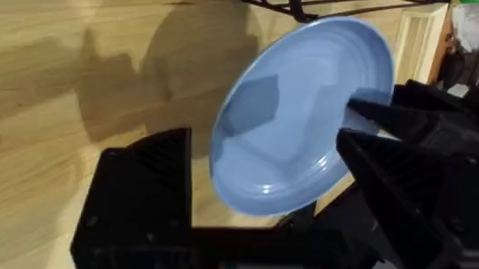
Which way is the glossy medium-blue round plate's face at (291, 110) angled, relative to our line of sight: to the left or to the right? right
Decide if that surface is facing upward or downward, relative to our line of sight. down
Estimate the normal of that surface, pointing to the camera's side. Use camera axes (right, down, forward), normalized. [0.44, 0.53, -0.73]
